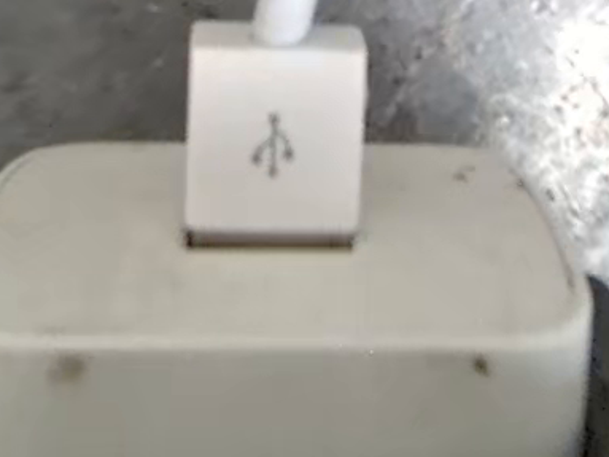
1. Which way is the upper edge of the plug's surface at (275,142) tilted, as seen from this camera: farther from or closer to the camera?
closer to the camera
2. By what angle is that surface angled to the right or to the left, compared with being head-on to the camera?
3 degrees to the right
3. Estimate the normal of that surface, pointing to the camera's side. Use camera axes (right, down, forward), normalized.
(0.07, 0.46, -0.88)
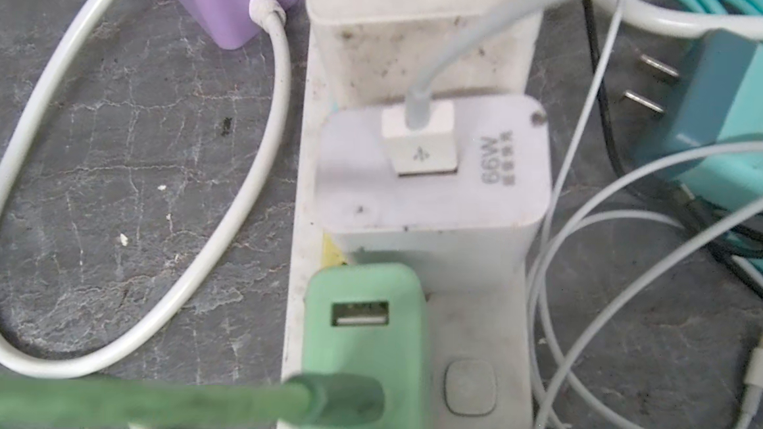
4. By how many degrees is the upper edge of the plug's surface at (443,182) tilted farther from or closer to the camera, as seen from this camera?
27 degrees farther from the camera
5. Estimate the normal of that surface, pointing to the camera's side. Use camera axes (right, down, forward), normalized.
(-0.17, -0.39, -0.90)
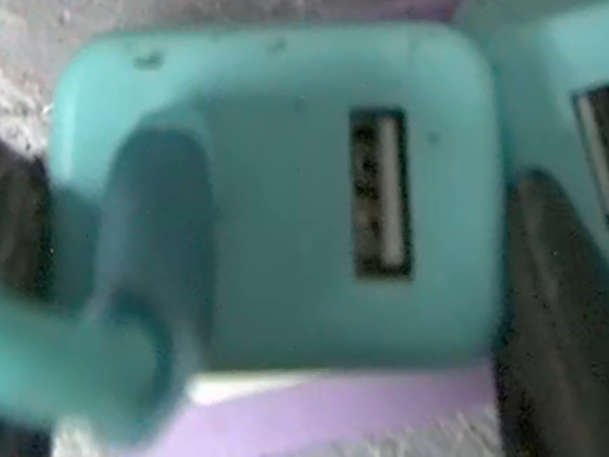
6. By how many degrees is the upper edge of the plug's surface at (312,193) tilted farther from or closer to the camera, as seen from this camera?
11 degrees closer to the camera
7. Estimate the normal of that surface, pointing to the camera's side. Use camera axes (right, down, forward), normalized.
(0.06, 0.22, -0.97)
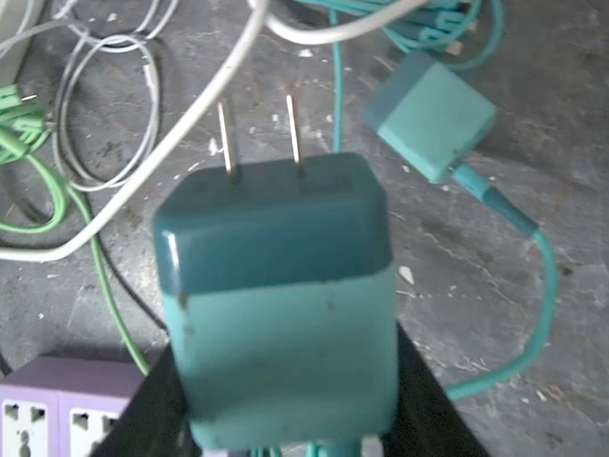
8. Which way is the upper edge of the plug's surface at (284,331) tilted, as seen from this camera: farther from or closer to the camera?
closer to the camera
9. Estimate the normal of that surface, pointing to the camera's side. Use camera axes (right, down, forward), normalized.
(0.02, 0.45, -0.89)
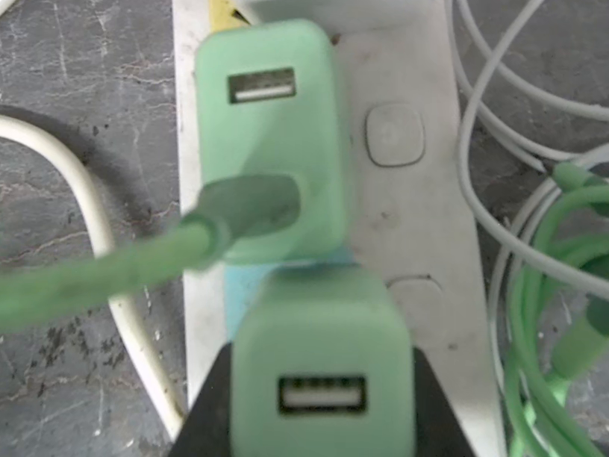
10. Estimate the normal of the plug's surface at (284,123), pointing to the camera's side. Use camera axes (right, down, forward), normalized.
(-0.10, 0.12, -0.99)
